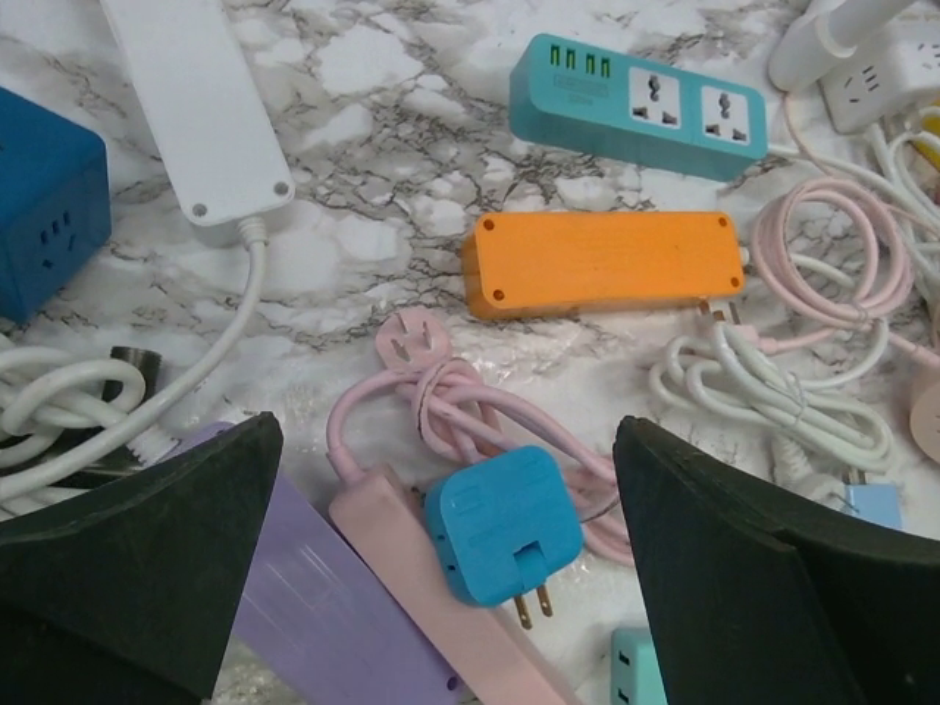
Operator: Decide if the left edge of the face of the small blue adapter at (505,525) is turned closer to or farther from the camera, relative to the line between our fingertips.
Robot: closer to the camera
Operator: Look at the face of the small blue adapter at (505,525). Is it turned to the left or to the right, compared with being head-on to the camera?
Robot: to the right
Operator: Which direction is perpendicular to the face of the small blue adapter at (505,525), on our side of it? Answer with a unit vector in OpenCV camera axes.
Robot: (0.49, -0.32, -0.81)
